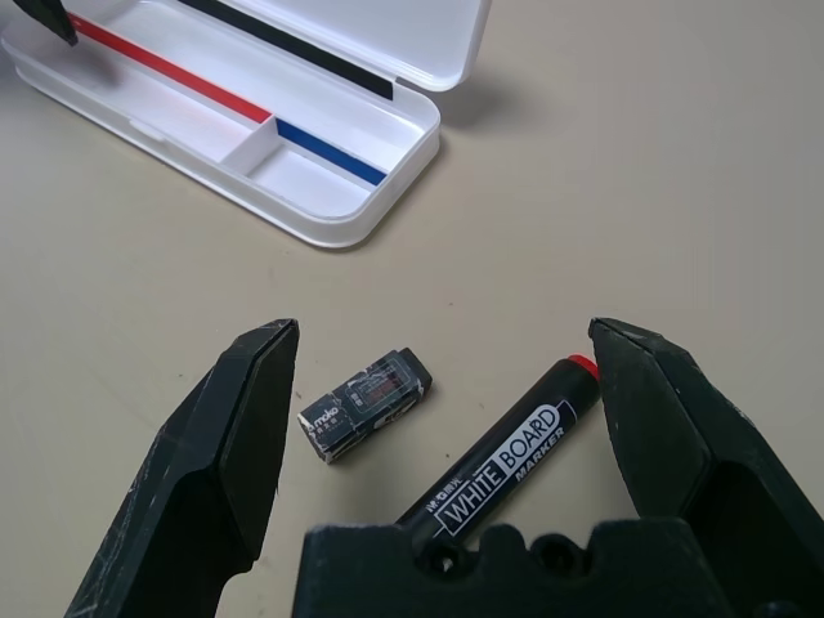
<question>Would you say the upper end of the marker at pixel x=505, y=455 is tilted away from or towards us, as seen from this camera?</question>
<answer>Away</answer>
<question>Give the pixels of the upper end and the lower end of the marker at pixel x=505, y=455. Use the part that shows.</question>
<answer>x=594, y=363 and x=412, y=548</answer>
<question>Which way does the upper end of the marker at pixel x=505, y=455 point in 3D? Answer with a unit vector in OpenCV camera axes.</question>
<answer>(0.73, -0.56, 0.40)</answer>
